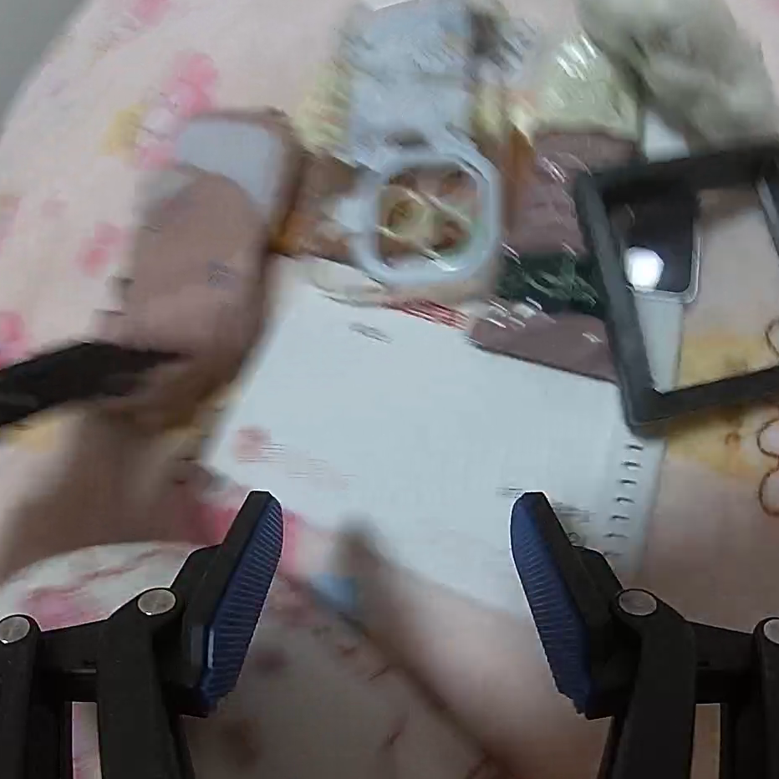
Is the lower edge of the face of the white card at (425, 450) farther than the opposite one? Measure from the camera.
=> No.
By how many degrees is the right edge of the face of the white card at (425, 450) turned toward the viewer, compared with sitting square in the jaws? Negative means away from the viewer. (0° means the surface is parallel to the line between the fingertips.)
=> 24
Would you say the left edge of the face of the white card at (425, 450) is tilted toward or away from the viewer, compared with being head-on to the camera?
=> Away.
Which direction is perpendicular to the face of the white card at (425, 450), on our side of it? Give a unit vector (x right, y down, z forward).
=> (-0.41, -0.28, -0.87)
